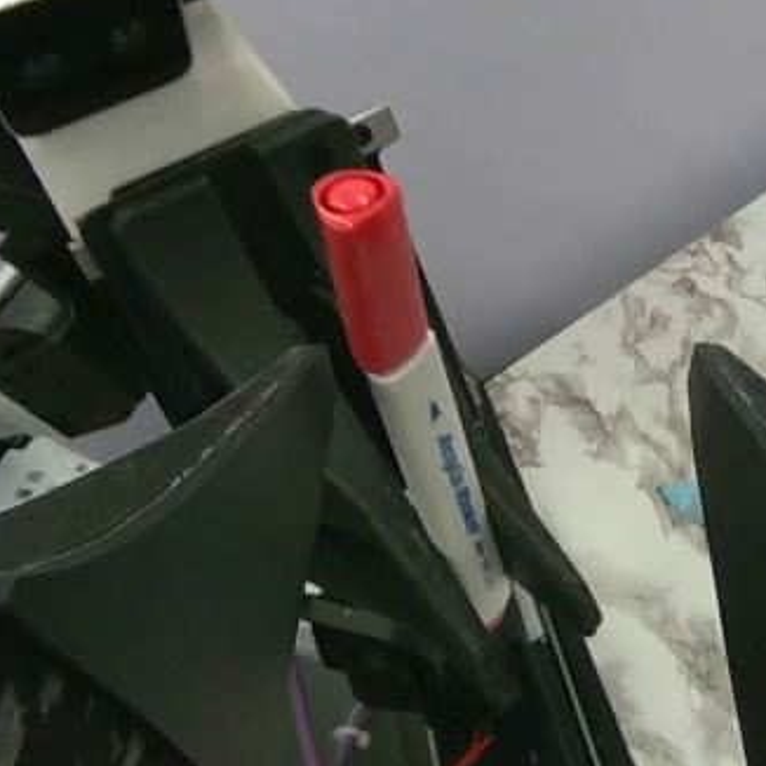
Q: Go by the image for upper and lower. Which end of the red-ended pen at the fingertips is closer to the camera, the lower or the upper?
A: upper
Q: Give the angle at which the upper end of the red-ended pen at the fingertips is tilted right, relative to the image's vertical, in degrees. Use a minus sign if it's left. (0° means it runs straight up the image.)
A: -19
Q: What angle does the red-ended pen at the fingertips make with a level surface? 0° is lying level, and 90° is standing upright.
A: 68 deg
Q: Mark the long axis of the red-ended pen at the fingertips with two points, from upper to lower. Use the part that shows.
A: column 339, row 171 and column 495, row 624
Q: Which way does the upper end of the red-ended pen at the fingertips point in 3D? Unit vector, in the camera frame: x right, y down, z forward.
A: x=-0.24, y=-0.63, z=-0.74
